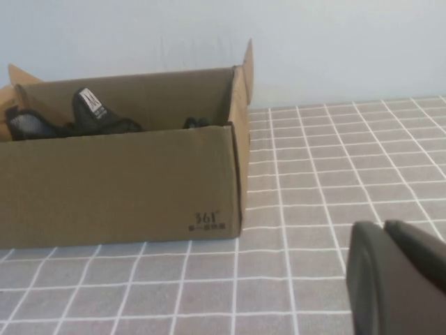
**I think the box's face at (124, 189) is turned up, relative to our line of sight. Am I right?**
No

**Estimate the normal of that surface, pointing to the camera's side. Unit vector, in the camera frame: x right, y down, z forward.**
(-0.05, 0.49, -0.87)

